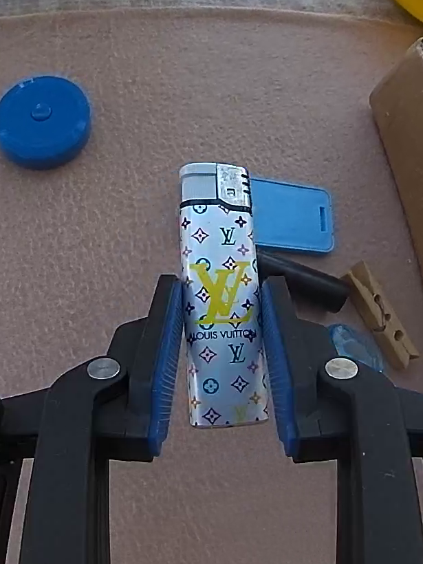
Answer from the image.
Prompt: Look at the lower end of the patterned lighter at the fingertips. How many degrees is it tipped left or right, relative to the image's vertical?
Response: 2 degrees right.

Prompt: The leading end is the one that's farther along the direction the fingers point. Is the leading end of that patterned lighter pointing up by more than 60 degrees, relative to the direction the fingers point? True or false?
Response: False.

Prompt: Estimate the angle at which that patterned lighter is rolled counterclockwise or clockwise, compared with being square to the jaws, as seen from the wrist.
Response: 3 degrees counterclockwise.

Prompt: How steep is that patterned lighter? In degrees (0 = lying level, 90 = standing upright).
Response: 4 degrees.

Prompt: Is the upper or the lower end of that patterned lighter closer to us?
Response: The lower end.

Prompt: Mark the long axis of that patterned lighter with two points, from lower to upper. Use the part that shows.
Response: (227, 427) and (218, 162)

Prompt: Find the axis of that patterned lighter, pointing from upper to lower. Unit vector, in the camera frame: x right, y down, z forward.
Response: (0.03, 0.98, -0.17)

